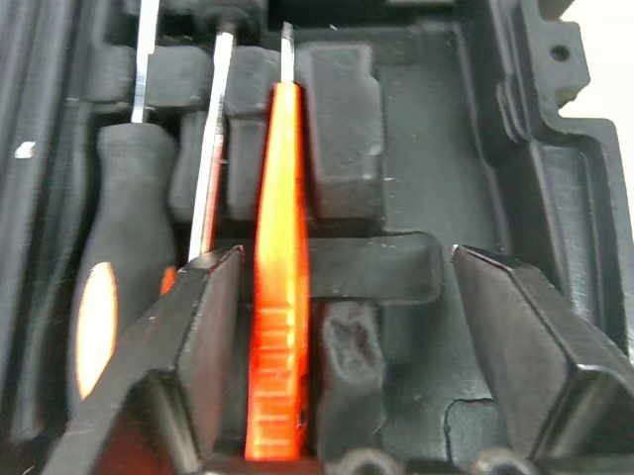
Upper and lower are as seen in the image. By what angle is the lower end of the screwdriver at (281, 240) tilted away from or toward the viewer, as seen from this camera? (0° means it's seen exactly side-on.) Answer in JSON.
{"direction": "toward", "degrees": 18}
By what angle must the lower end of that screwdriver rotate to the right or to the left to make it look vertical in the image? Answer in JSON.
{"turn": "right", "degrees": 1}
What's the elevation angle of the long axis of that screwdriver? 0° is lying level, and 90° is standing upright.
3°.
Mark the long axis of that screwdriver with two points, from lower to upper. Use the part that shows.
(276, 459) and (286, 23)
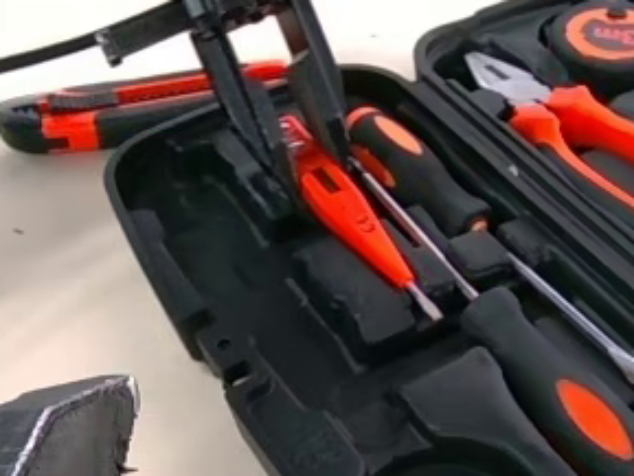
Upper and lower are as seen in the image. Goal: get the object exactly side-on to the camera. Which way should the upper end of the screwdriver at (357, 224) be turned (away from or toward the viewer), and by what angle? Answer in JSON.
{"turn": "toward", "degrees": 41}
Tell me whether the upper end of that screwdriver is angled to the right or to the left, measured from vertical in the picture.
Left.
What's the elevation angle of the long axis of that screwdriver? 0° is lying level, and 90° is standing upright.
1°.
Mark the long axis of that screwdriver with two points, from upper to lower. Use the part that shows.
(276, 123) and (436, 322)
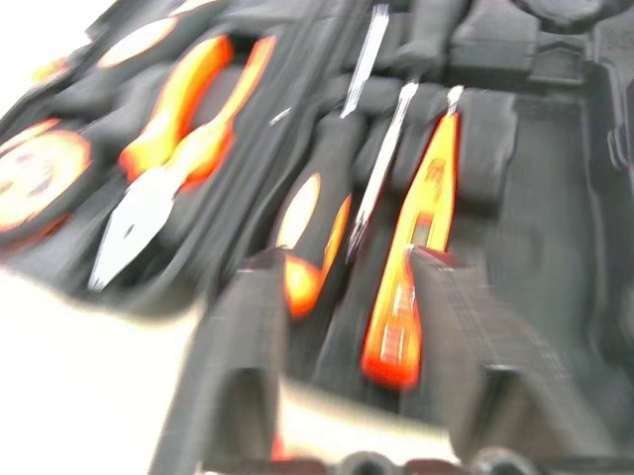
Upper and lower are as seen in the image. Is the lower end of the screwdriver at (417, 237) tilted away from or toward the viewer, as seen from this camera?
Toward.
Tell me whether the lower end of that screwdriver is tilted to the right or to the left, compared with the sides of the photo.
Left.
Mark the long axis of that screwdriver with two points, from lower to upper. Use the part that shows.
(374, 381) and (460, 86)
